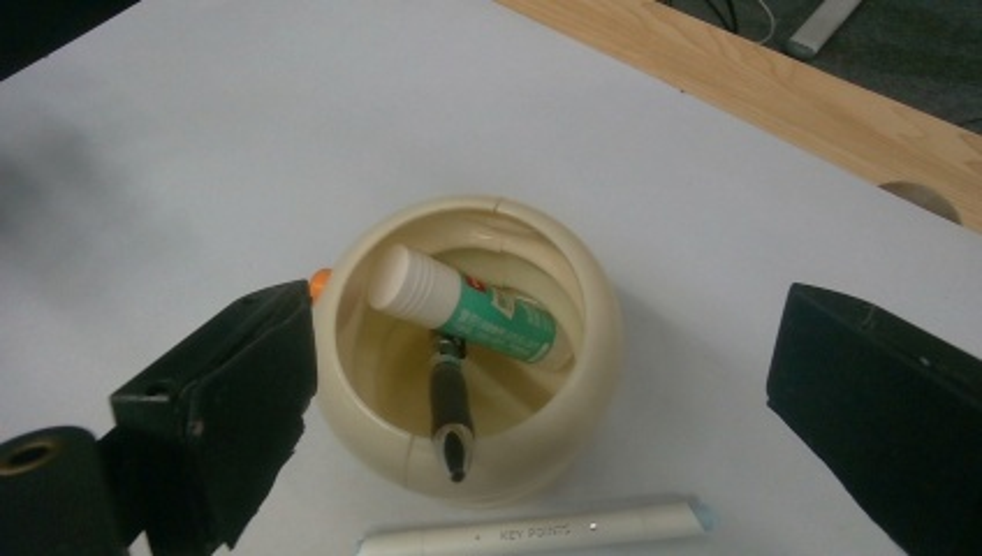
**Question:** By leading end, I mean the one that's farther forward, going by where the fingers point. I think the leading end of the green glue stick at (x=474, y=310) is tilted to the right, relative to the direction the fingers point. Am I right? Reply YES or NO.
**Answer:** YES

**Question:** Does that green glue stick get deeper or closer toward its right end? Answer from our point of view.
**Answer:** deeper

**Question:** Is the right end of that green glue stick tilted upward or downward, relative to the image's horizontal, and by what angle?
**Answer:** down by 21 degrees

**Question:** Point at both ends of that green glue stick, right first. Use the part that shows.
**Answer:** (x=573, y=348) and (x=375, y=272)

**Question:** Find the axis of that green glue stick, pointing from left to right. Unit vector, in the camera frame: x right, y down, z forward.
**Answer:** (0.74, 0.33, 0.58)

